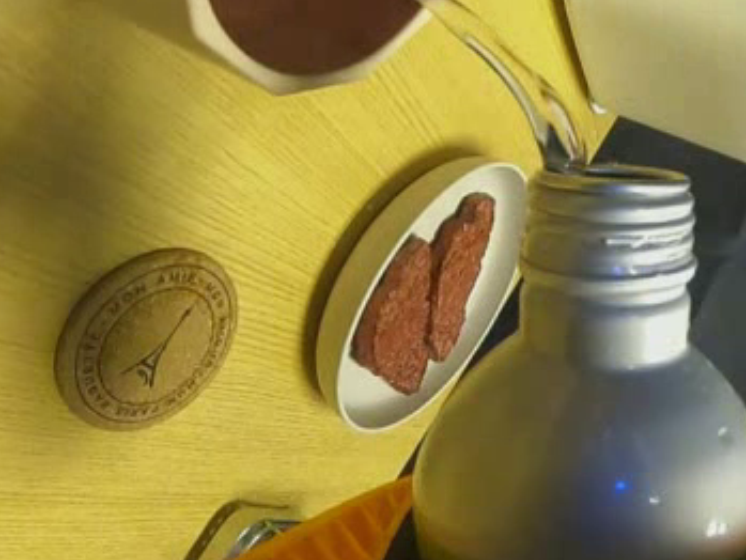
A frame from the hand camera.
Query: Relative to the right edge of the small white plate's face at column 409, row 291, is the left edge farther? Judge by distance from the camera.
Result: nope
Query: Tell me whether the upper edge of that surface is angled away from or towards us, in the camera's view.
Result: towards
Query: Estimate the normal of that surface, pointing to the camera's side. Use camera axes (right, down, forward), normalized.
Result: (0.77, 0.36, -0.53)
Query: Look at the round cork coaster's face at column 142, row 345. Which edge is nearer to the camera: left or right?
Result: left
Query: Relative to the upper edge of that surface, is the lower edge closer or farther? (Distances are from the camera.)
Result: farther
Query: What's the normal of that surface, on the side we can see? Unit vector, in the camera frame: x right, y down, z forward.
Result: (0.77, 0.36, -0.52)
